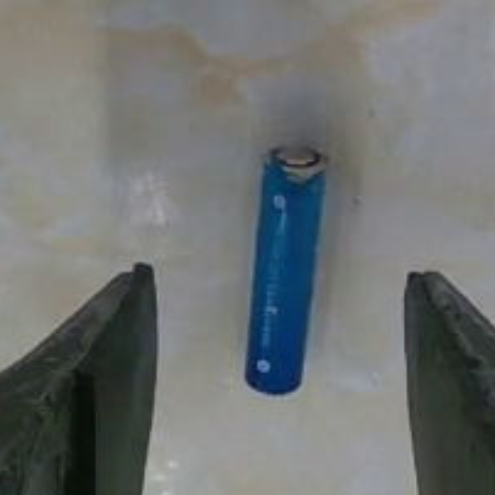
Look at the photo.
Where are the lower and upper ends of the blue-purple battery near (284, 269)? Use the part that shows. (270, 394) and (297, 147)
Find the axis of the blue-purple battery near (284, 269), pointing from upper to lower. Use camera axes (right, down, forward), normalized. [-0.08, 0.88, 0.47]
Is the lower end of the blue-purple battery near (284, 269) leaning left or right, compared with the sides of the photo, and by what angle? 6° left
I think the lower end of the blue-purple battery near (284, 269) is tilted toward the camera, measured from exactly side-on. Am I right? No
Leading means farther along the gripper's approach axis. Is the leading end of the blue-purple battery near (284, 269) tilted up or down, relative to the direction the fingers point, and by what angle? 63° up
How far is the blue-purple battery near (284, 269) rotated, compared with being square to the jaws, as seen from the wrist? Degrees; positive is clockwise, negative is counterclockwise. 6
